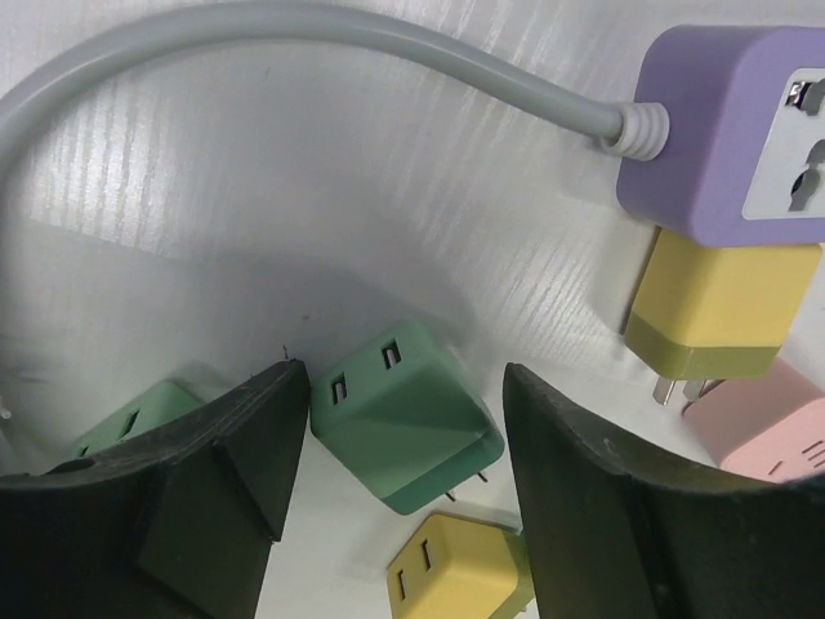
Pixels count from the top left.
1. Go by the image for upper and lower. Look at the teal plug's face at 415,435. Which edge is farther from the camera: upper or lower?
lower
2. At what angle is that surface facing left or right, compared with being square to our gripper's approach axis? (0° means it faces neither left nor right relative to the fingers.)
right by 10 degrees
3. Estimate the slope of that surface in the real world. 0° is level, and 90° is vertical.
4 degrees
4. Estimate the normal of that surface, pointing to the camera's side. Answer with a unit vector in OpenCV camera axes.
x=0.13, y=0.45, z=-0.88
